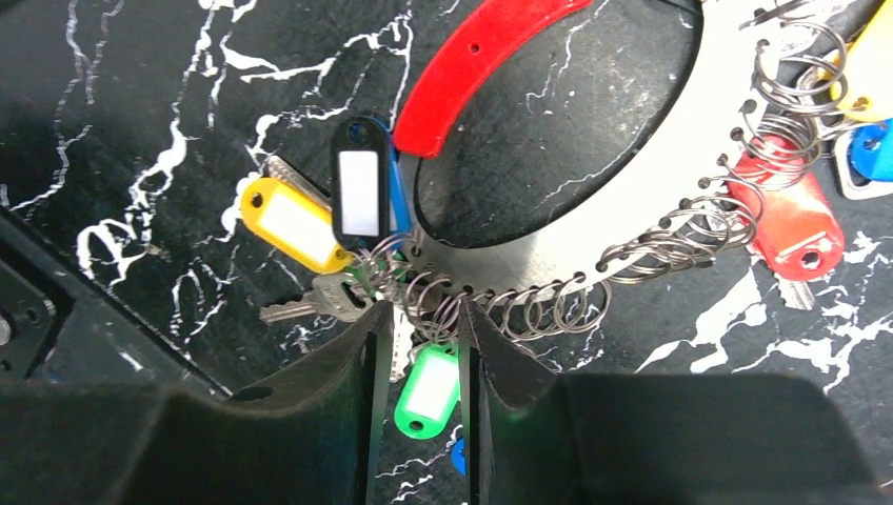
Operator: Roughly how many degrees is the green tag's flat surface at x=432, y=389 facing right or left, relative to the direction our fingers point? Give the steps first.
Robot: Normal (right, down, forward): x=-0.14, y=0.20, z=-0.97
Fingers: x=-0.01, y=-0.76, z=0.65
Result: 11 degrees left
